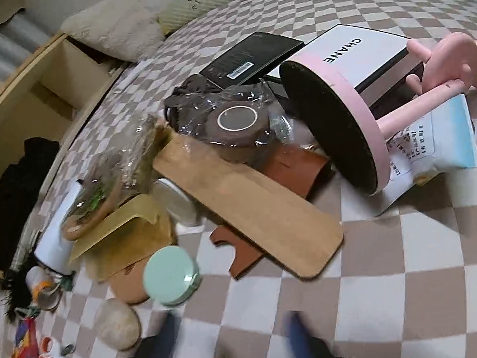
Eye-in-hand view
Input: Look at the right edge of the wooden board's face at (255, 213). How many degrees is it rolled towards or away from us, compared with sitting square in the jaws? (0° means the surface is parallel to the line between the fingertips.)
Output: 18 degrees towards
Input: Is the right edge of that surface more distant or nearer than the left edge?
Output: nearer
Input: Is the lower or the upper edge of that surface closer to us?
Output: lower
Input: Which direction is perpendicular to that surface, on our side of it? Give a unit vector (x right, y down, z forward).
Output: (-0.30, -0.49, -0.82)
